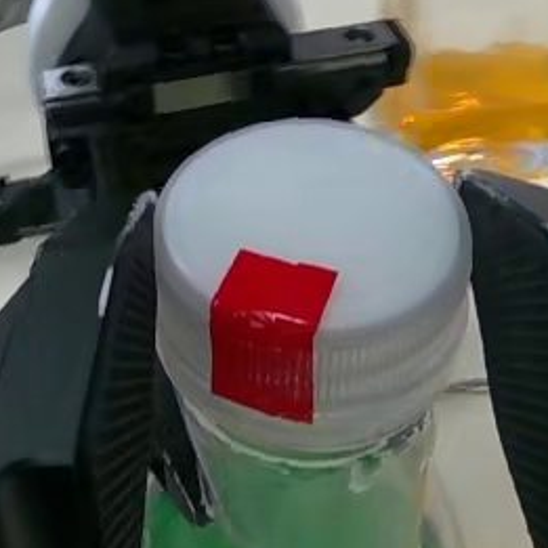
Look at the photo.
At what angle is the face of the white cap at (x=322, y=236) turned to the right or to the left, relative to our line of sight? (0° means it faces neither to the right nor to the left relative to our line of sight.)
Right by 5 degrees
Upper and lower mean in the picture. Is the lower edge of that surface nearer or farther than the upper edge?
Nearer
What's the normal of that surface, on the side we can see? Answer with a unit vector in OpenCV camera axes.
[0.02, -0.70, -0.72]
